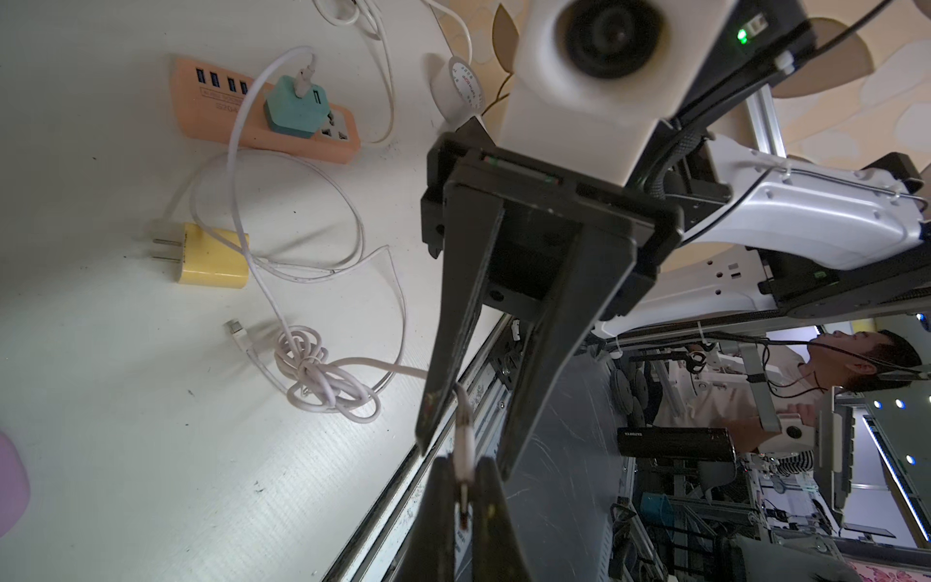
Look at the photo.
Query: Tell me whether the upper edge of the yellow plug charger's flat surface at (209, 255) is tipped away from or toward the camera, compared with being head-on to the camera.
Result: Away
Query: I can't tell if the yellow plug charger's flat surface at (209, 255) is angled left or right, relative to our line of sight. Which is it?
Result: Right
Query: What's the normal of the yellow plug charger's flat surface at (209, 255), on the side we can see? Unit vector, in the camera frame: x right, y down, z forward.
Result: (0.75, -0.19, -0.64)
